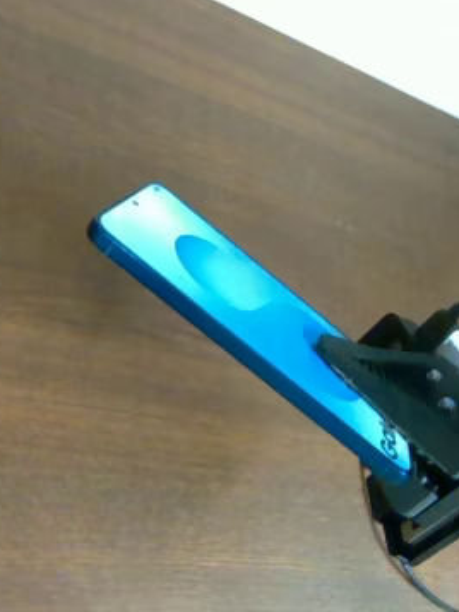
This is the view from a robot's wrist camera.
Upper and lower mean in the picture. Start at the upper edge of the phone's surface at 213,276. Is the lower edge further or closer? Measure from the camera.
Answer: Closer
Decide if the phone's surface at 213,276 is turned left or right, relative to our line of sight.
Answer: Right
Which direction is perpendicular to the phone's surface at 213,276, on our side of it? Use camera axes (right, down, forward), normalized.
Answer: x=0.59, y=-0.63, z=-0.50
